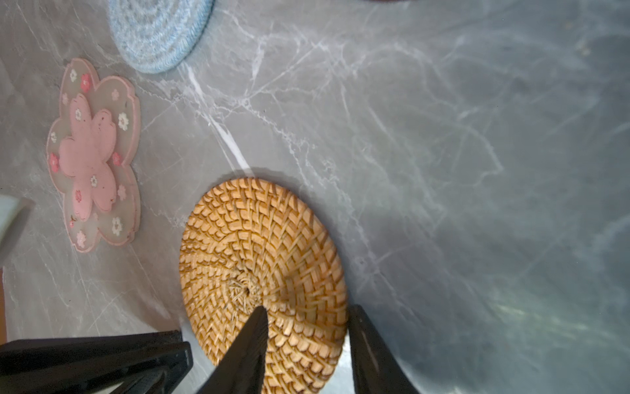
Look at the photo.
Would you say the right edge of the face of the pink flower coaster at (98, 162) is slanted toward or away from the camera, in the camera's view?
Toward
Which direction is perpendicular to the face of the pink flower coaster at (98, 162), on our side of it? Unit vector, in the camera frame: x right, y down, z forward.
x=-0.39, y=0.07, z=-0.92
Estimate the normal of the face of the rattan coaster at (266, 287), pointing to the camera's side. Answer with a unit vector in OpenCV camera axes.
x=-0.39, y=0.05, z=-0.92
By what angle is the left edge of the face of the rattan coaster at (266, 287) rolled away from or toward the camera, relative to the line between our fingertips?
25° away
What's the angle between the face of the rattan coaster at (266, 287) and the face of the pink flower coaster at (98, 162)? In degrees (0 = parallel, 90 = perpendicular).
1°
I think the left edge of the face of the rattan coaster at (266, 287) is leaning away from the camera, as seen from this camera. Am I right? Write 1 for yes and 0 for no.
1
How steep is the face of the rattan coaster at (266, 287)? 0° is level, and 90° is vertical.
1°
